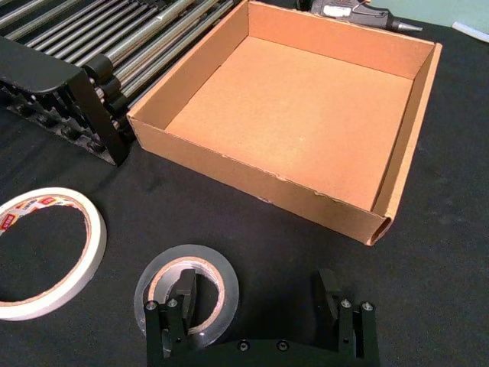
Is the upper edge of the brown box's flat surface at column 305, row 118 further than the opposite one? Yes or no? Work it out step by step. Normal (right, down, forward): x=-0.04, y=-0.56, z=-0.83
Result: yes
